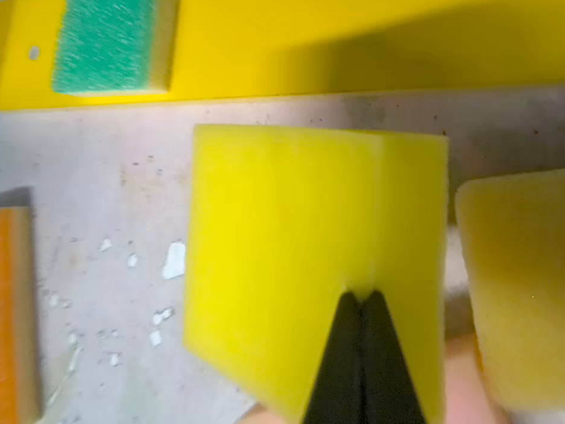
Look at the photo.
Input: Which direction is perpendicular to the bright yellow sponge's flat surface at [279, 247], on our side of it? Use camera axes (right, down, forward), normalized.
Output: (-0.78, 0.07, -0.62)
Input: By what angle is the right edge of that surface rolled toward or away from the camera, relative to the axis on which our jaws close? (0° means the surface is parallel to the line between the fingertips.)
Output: 42° toward the camera
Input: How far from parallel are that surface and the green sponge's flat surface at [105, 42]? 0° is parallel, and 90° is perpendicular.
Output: 23°
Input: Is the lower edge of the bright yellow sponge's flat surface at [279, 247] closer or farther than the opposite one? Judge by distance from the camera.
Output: farther
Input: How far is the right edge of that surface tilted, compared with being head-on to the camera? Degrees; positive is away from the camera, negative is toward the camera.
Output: -52
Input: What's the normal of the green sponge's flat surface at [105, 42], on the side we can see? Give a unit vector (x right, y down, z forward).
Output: (-0.48, 0.09, -0.87)
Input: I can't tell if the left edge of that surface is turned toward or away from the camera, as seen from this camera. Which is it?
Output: away from the camera
